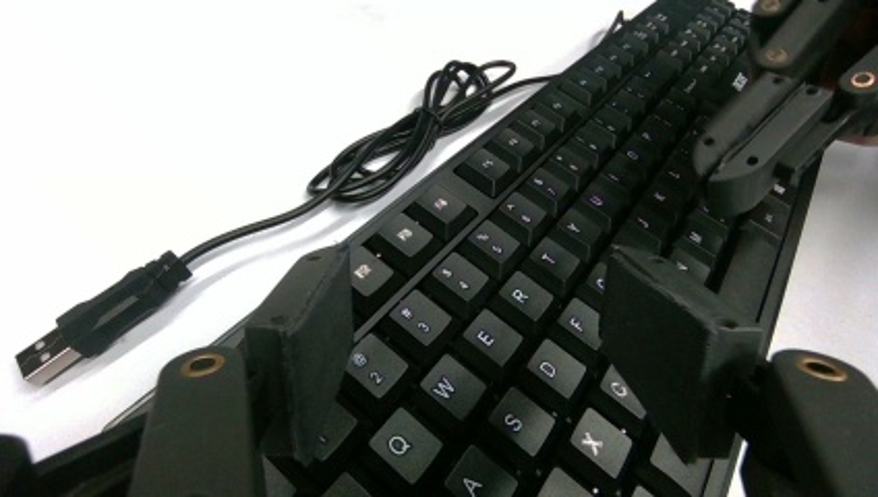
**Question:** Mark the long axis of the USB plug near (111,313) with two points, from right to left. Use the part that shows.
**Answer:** (183,263) and (23,374)

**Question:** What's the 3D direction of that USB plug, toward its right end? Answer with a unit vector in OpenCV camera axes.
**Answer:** (0.62, -0.61, 0.49)

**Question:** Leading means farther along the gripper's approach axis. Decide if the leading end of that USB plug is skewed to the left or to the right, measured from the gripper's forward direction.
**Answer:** Right.

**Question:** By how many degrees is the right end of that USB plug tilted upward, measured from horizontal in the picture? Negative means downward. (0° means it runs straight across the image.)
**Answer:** 35

